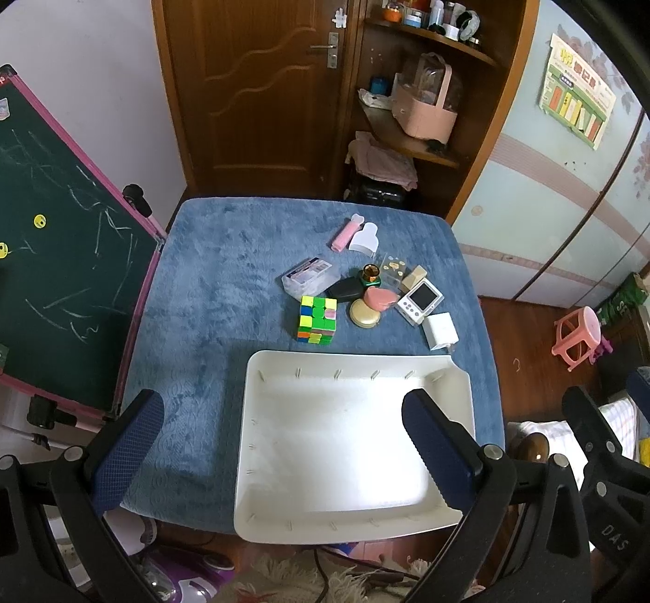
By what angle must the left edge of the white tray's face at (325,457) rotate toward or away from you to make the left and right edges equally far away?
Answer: Turn it 10° away from me
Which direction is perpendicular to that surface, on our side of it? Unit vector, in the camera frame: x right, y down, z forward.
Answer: [0.15, -0.51, -0.84]
